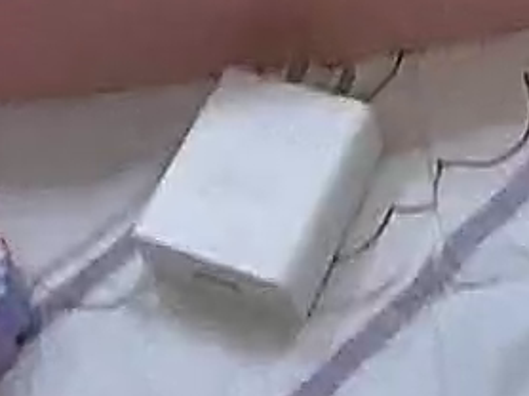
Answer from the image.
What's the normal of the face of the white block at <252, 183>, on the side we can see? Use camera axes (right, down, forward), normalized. (-0.21, -0.47, -0.86)
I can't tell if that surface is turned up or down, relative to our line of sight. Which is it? up
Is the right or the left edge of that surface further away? the left edge
